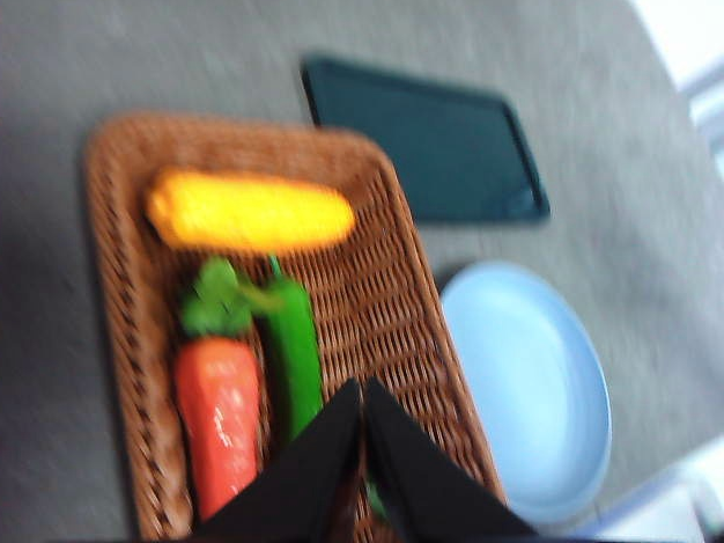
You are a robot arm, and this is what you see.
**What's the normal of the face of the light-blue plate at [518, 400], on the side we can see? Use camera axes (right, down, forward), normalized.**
(0.52, -0.35, -0.78)

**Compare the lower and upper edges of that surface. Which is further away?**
Upper

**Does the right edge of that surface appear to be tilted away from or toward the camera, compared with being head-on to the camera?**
Away

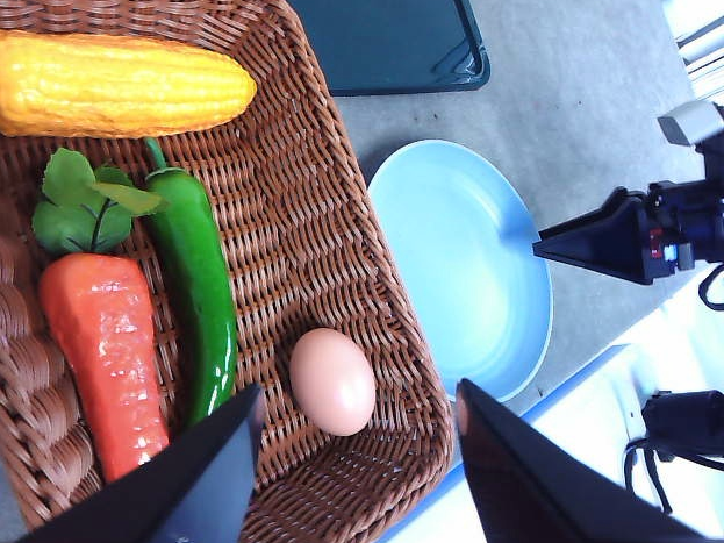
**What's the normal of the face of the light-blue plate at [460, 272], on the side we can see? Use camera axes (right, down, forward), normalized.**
(0.58, -0.22, -0.79)

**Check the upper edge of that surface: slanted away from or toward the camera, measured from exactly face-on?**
Away

